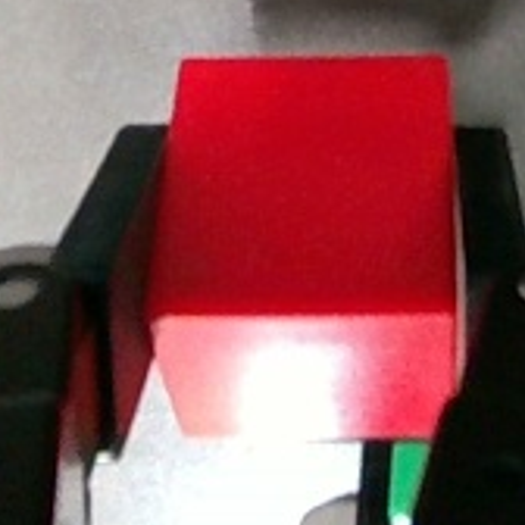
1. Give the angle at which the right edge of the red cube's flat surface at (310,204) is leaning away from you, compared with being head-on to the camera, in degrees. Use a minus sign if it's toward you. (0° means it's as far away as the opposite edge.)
-2
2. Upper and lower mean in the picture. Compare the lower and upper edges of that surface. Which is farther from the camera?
The upper edge.
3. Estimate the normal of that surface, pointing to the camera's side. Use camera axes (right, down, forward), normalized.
x=-0.07, y=-0.44, z=-0.90
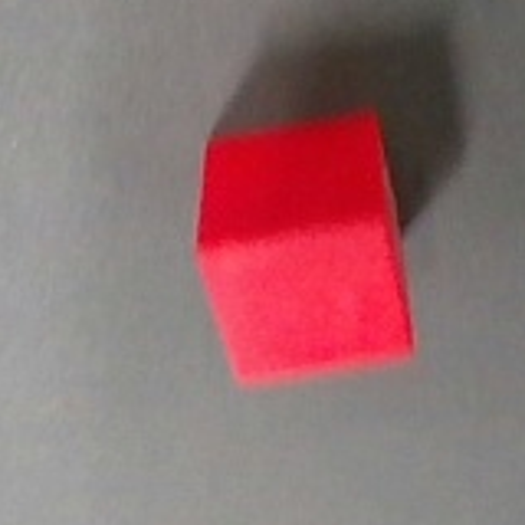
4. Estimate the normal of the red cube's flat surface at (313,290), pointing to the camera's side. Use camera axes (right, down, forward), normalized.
x=-0.01, y=0.62, z=-0.78
